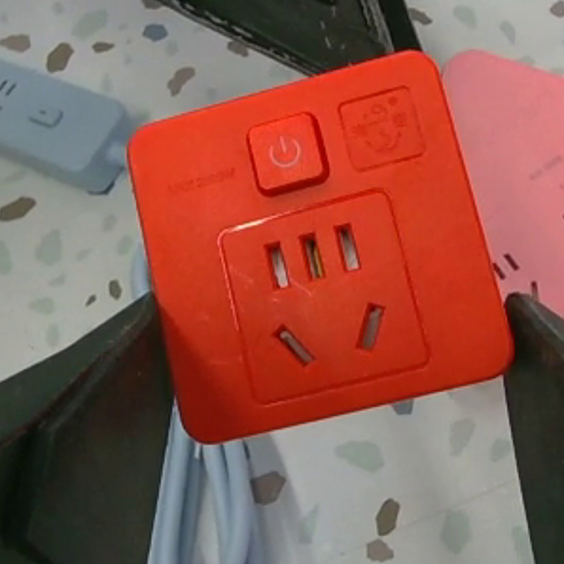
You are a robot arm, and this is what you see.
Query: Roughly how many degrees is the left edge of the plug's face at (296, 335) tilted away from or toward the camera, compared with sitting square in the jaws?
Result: away by 4°
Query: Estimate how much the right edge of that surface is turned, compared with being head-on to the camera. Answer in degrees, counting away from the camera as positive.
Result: -8
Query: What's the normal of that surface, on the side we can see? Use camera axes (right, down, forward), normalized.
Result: x=-0.16, y=-0.05, z=-0.99
